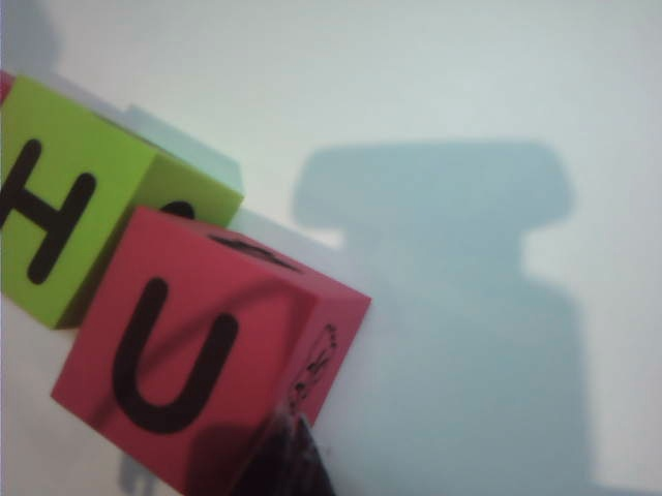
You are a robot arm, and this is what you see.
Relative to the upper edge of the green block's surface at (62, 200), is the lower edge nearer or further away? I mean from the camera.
Nearer.
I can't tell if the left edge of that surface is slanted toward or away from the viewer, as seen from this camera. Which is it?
Away.
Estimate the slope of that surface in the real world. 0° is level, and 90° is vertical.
2°.
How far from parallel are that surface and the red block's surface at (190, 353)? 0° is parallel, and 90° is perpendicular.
1°.
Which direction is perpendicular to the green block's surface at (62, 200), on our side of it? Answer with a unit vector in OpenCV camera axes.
(-0.26, -0.16, -0.95)
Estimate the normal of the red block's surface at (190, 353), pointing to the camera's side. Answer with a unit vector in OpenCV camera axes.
(-0.27, -0.14, -0.95)
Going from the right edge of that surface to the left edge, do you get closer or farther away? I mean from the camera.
Farther away.
